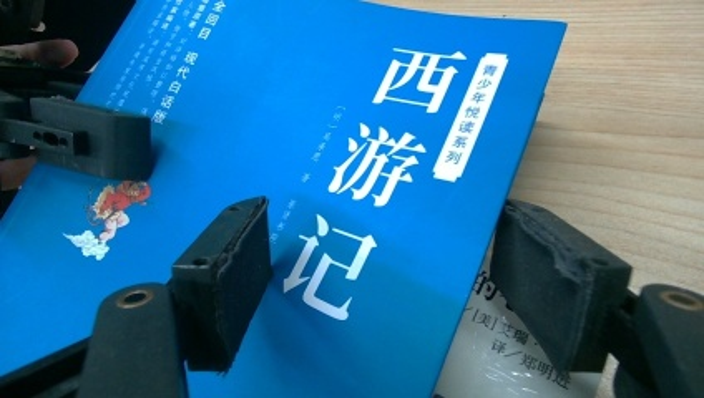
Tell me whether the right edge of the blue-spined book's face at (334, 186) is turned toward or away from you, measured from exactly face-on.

toward me

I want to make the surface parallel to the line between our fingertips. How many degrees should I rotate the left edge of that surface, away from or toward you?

turn it toward me by 18°

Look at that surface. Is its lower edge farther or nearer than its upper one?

nearer

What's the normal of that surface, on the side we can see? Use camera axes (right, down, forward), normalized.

[-0.30, -0.31, -0.90]

